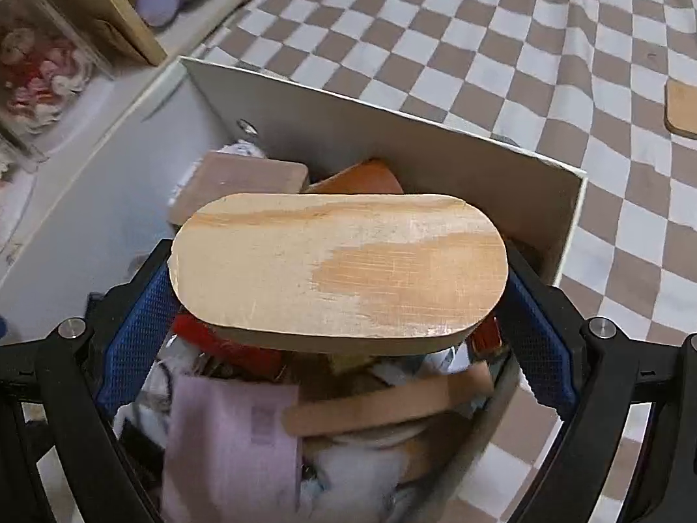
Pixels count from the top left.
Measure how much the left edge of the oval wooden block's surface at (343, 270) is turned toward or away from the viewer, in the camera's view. away from the viewer by 3 degrees
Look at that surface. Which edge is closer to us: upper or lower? the lower edge
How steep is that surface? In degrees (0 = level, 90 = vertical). 13 degrees
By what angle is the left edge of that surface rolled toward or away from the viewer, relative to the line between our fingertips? away from the viewer by 4 degrees
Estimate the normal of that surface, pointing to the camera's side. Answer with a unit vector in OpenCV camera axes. (-0.04, -0.36, -0.93)
